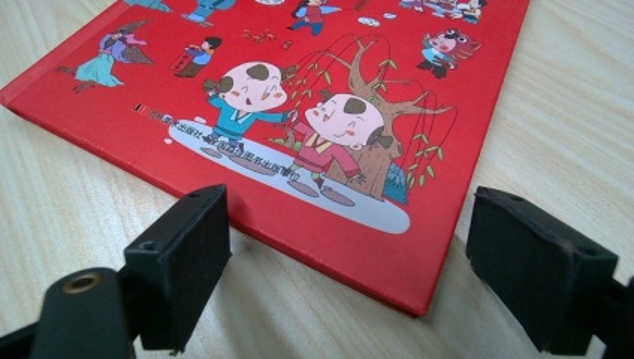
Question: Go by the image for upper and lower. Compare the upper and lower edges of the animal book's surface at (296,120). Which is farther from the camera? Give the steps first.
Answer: Normal (right, down, forward): [-0.03, -0.49, -0.87]
Result: Upper

